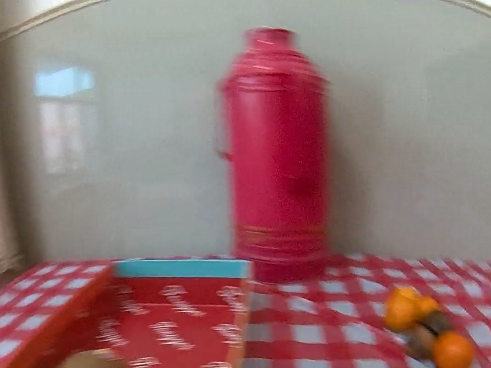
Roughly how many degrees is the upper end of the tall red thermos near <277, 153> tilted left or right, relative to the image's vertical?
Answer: 3° left
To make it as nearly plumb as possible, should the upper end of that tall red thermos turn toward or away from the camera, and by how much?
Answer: Turn it 1° toward the camera
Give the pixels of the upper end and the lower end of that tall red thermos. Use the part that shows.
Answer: <267, 27> and <279, 282>
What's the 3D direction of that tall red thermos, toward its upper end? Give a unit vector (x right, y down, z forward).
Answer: [-0.04, -0.99, -0.10]
